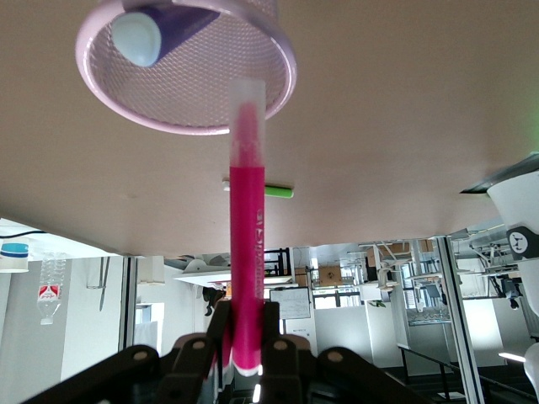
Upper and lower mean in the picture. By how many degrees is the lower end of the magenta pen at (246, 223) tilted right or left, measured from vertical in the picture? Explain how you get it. Ends: lower (247, 375); upper (246, 79)
Result: 0 degrees
